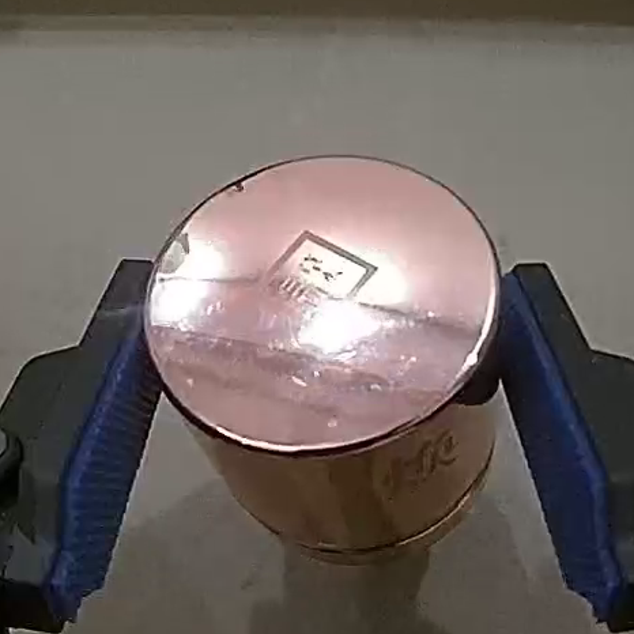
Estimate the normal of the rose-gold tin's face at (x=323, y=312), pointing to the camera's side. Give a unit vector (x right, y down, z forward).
x=-0.20, y=-0.46, z=-0.86

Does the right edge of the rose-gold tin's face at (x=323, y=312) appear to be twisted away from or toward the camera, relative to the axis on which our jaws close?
toward

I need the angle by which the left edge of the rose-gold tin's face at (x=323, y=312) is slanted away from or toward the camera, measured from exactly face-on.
13 degrees away

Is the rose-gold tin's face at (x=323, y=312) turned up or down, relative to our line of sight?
up

